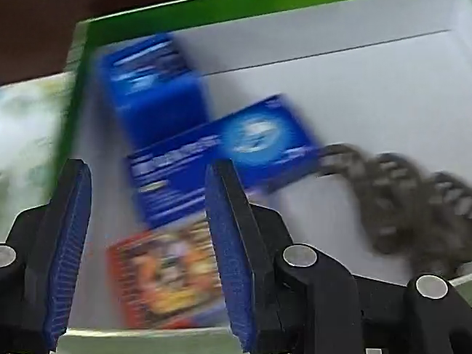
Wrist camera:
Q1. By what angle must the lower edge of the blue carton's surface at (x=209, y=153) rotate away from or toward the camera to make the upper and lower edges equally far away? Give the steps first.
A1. Normal (right, down, forward): (-0.11, -0.53, -0.84)
Result: turn it away from the camera by 36 degrees

